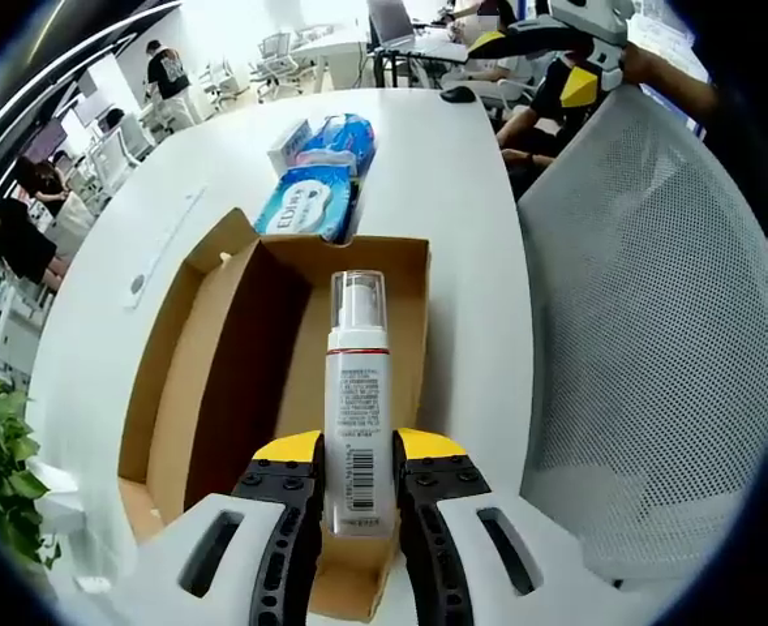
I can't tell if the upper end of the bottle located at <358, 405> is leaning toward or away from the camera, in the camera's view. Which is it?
away

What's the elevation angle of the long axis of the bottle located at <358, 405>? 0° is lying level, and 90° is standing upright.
1 degree

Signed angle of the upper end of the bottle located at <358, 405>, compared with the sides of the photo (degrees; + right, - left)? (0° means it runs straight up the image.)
-1

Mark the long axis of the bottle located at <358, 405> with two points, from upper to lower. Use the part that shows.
<355, 270> and <361, 537>

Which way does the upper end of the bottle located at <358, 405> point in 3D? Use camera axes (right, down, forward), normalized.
[-0.06, -0.89, 0.45]

